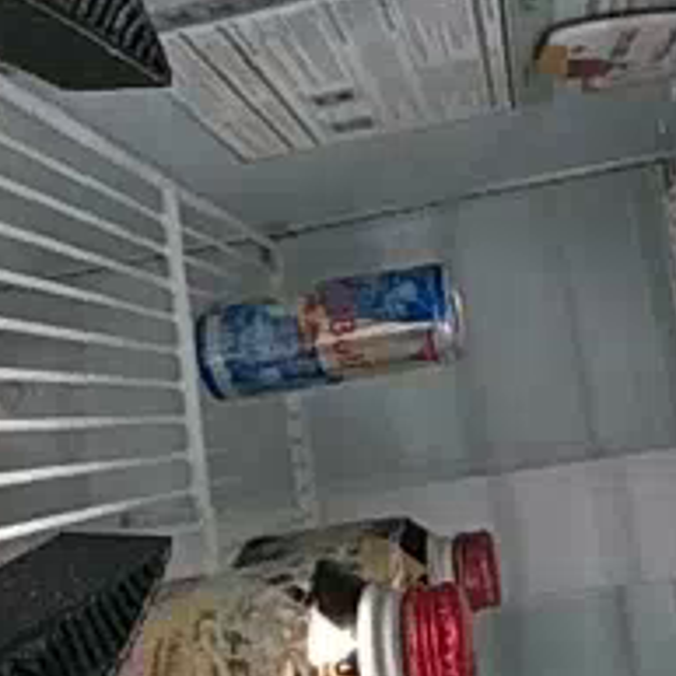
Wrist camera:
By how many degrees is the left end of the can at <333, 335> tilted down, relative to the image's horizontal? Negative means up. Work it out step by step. Ends: left <201, 366>; right <459, 305>
Result: 13
